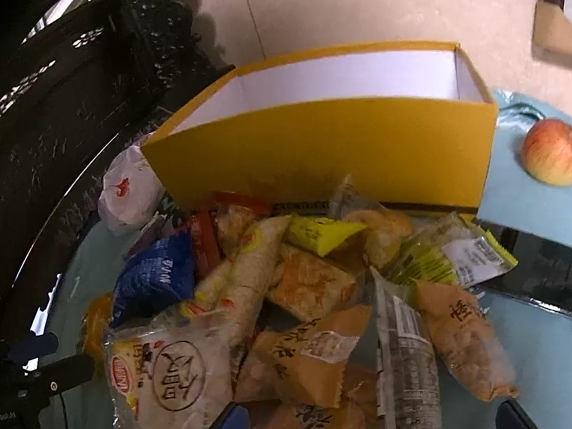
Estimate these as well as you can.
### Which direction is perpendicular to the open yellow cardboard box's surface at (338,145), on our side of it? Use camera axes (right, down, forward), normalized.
[-0.29, 0.72, -0.63]

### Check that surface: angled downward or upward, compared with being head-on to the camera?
down

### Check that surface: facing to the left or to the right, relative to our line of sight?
left

